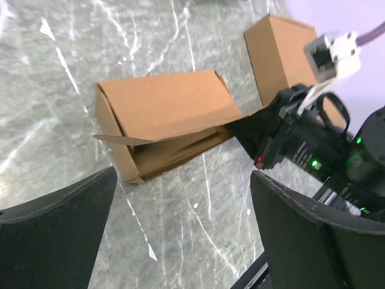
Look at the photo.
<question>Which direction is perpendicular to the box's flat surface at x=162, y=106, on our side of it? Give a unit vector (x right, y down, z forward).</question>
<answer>[0.45, -0.46, -0.76]</answer>
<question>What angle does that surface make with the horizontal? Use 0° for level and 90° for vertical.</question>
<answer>16 degrees</answer>
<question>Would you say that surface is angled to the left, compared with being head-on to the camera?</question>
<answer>no</answer>
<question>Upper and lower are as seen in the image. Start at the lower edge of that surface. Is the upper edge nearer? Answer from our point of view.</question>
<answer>no</answer>
